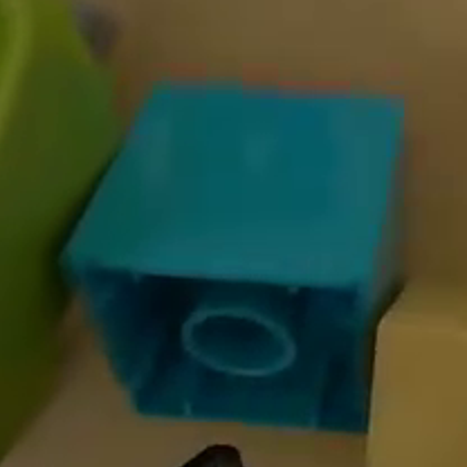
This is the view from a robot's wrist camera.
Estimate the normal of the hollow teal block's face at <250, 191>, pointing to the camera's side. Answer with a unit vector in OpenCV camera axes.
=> (-0.26, -0.53, -0.81)
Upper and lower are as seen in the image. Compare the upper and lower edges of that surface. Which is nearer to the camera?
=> the lower edge
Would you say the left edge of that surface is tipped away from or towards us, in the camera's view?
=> away from us
